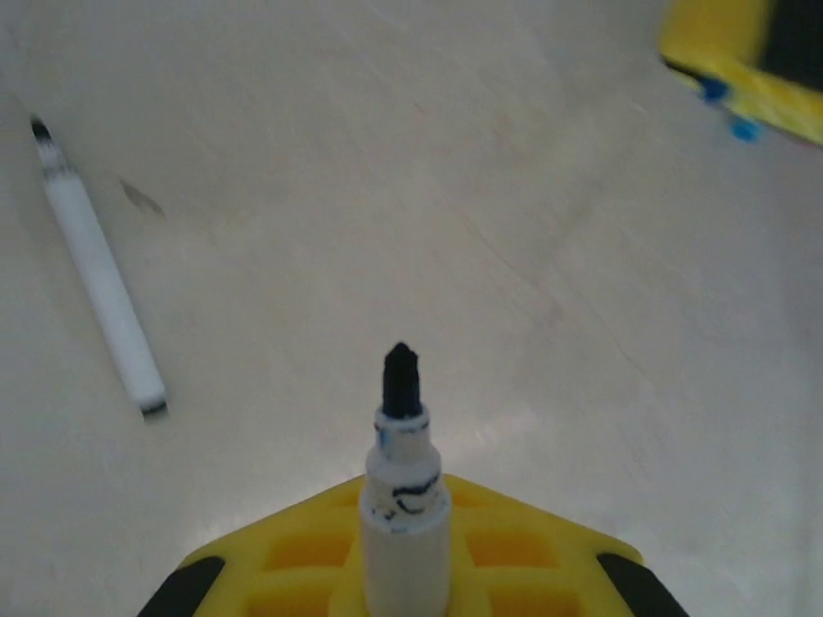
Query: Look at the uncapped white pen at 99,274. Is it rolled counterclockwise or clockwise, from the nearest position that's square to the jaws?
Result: Counterclockwise
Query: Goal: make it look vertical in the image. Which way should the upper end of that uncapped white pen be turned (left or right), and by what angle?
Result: Turn it right by 22 degrees
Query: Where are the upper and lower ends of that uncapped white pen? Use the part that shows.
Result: 34,115 and 155,412
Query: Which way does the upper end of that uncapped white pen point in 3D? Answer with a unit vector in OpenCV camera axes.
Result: x=-0.26, y=-0.94, z=-0.22
